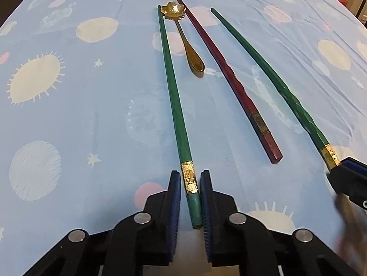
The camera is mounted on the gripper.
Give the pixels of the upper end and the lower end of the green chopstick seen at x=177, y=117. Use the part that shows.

x=158, y=5 and x=199, y=227

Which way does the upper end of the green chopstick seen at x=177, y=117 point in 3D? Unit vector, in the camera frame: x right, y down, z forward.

(-0.16, -0.87, 0.47)

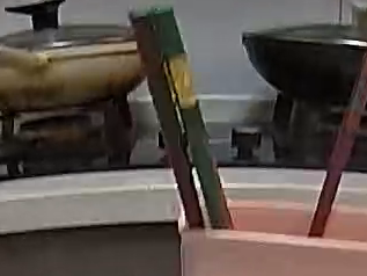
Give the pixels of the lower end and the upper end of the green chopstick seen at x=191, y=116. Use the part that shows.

x=221, y=229 and x=159, y=5

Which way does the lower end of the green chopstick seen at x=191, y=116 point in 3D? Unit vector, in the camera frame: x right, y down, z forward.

(0.24, 0.89, 0.38)

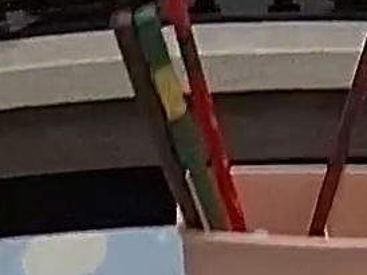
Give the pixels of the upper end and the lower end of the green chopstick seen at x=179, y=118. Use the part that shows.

x=142, y=6 and x=219, y=230

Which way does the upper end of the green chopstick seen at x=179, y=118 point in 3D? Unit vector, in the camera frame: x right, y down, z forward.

(-0.28, -0.76, -0.58)

